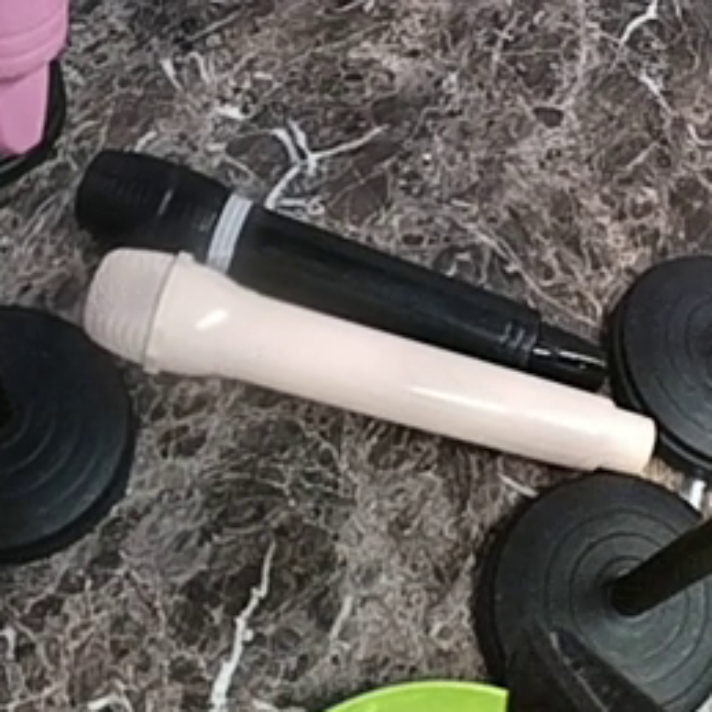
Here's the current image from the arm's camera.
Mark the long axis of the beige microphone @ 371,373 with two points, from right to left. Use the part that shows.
653,448 and 90,291
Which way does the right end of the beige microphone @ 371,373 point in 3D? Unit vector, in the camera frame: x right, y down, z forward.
(0.95, 0.27, 0.15)
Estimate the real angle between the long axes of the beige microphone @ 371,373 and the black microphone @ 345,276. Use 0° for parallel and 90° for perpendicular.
7 degrees
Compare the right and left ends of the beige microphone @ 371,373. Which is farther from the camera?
the right end
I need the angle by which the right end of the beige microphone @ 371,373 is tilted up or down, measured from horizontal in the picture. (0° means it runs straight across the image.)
16 degrees down
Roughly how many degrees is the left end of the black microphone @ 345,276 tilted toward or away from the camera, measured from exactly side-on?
1 degree toward the camera
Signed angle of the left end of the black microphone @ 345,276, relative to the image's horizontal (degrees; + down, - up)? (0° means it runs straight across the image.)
-21
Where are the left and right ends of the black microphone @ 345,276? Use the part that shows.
84,177 and 605,373
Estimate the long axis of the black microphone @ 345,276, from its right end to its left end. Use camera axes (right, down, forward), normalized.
(-0.93, -0.36, -0.05)
